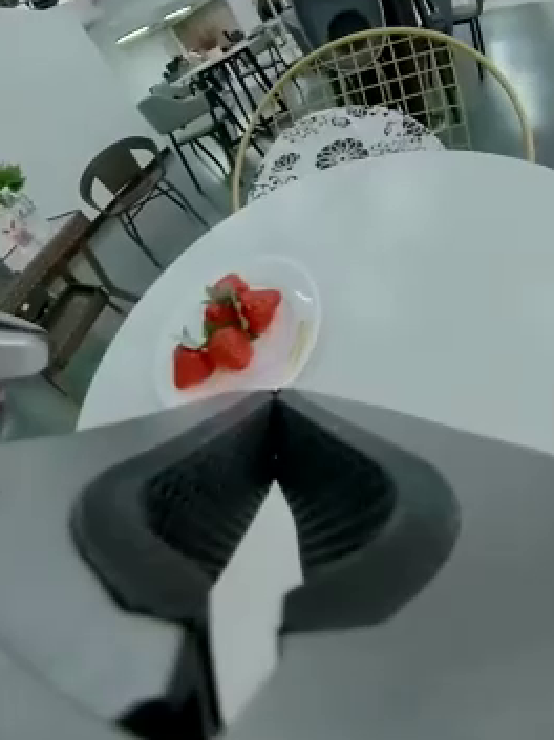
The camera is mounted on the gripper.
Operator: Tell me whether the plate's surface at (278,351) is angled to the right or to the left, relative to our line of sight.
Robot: Left.
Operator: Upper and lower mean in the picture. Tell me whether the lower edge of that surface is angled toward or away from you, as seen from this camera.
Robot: Toward.
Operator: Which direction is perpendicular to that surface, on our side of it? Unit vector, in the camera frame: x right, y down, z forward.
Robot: x=-0.43, y=-0.41, z=-0.81
